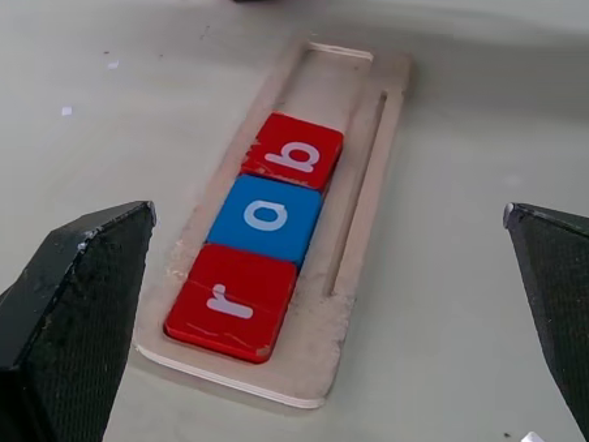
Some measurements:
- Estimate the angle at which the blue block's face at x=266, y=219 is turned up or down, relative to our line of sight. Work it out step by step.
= Normal (right, down, forward): (0.03, -0.62, -0.78)
Result: 38° up.
